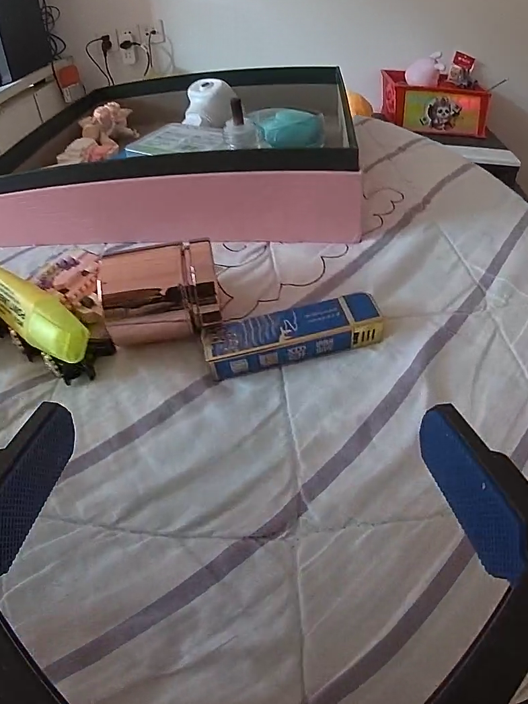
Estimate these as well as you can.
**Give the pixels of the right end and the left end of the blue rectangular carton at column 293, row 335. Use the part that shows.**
column 381, row 312 and column 205, row 357

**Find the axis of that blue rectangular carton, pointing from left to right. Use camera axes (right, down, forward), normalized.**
(0.97, -0.24, 0.07)

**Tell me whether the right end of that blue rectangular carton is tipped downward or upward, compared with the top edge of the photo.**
upward

